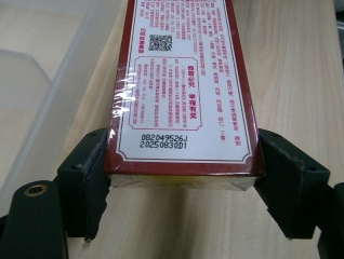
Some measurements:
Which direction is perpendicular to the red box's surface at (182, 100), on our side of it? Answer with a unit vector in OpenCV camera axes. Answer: [0.05, -0.42, -0.91]
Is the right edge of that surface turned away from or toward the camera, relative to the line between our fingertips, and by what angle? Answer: 0°
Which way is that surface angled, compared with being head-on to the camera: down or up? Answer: up
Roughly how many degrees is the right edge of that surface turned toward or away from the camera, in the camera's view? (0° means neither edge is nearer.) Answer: 6° away
